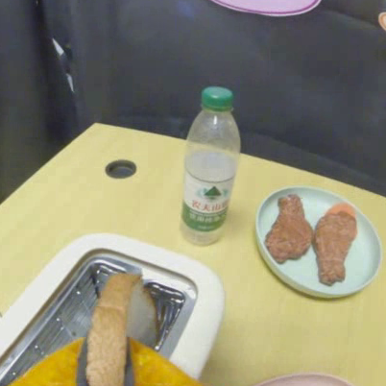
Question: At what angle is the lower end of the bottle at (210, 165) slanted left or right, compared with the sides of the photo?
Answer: left by 7°

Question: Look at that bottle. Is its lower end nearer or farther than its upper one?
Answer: farther

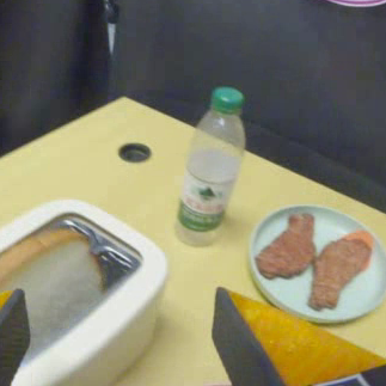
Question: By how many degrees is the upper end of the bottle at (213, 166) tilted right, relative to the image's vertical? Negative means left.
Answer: 12

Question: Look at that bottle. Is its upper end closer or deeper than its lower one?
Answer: closer

